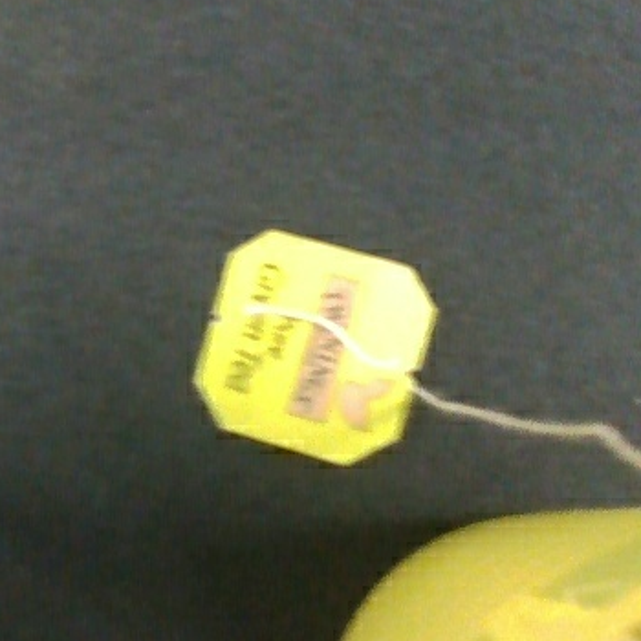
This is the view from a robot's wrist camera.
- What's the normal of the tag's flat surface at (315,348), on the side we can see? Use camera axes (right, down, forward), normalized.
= x=0.10, y=-0.05, z=-0.99
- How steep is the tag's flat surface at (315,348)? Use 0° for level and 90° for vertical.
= 1 degree
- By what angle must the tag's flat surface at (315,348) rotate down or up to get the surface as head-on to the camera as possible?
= Turn it 1 degree down
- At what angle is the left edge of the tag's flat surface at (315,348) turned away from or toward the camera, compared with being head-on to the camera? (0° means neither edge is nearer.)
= 6 degrees toward the camera
